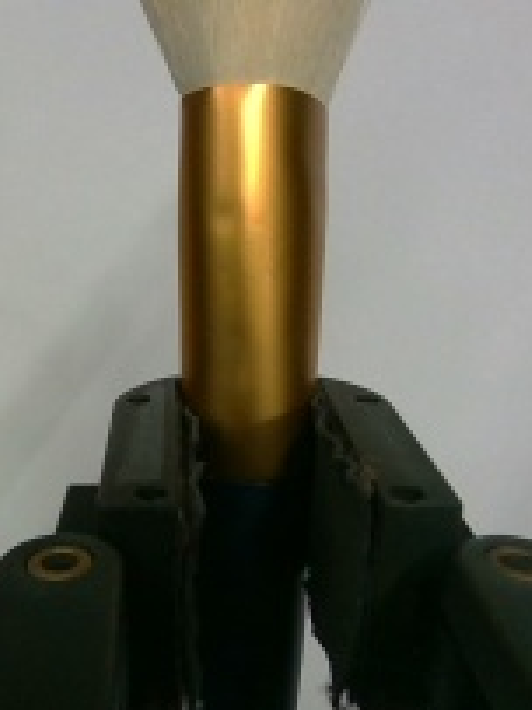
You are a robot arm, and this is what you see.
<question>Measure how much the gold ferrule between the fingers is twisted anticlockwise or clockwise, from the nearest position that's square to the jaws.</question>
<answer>2° anticlockwise</answer>
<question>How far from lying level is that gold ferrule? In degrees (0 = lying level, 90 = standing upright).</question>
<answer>36°</answer>
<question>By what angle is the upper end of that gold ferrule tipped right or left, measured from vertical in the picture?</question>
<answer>0°</answer>
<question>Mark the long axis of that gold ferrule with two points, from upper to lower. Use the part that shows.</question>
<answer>(254, 84) and (255, 480)</answer>
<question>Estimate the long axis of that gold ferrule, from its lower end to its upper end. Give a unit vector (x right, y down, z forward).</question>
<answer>x=0.00, y=-0.98, z=-0.18</answer>
